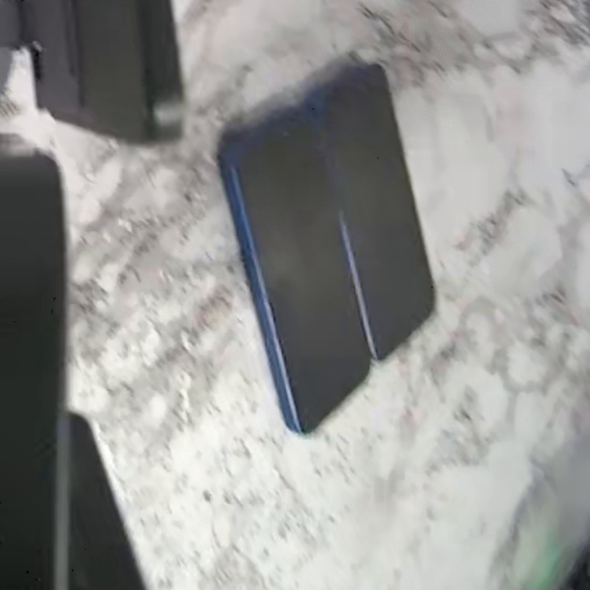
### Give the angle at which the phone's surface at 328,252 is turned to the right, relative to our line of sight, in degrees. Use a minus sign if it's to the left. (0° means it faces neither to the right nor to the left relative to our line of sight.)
55

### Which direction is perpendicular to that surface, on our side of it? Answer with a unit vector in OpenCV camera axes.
x=0.80, y=0.11, z=-0.59

